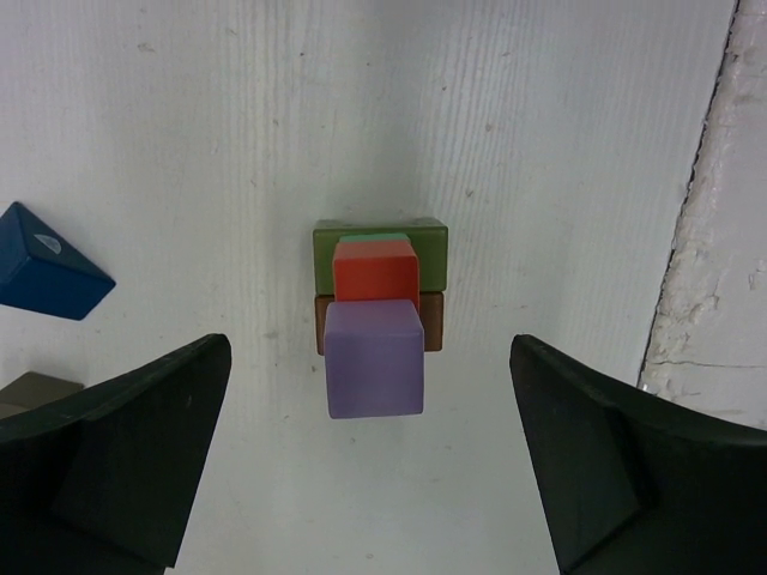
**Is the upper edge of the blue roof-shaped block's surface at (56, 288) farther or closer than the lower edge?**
Closer.

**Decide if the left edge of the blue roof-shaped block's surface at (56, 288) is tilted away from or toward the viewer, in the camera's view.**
Toward the viewer.

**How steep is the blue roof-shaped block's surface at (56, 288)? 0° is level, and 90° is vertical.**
46°.

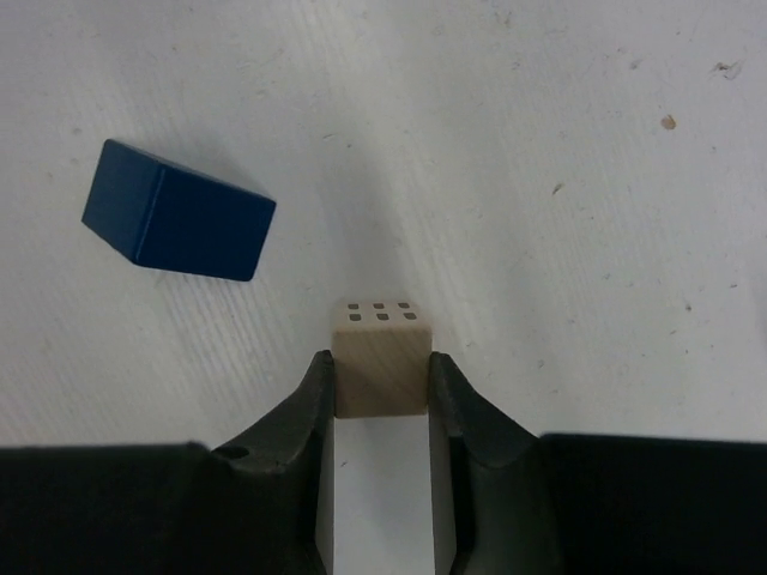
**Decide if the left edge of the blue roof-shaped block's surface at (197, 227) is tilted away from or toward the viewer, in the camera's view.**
Toward the viewer.

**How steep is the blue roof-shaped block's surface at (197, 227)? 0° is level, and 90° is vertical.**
46°.

